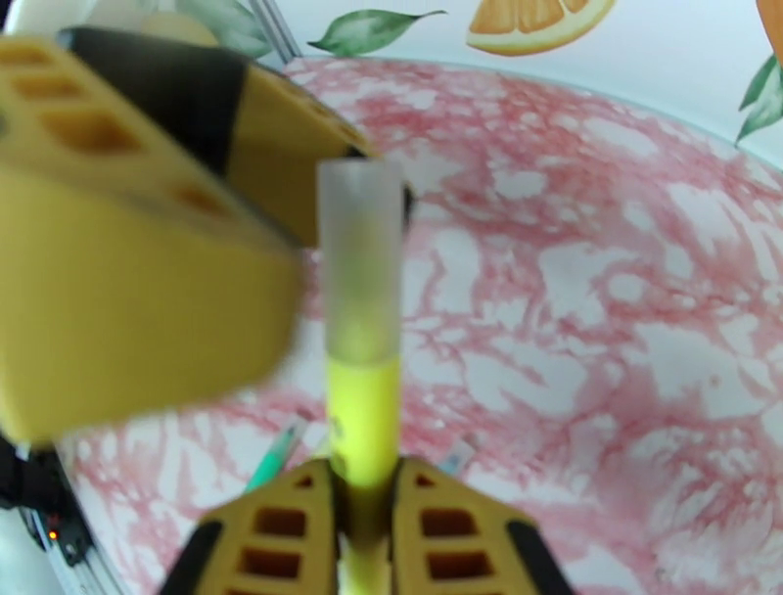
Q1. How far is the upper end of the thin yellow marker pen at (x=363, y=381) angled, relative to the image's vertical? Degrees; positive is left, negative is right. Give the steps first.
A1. Ends: upper (x=358, y=159); lower (x=369, y=594)
Result: 1

